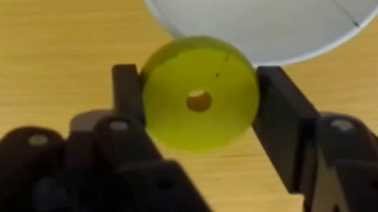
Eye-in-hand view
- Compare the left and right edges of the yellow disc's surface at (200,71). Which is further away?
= the right edge
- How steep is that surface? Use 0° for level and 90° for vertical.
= 7°
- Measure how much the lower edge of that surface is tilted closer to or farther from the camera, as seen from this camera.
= farther from the camera by 21°
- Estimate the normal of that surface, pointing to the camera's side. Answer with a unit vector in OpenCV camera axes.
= x=0.16, y=0.41, z=-0.90
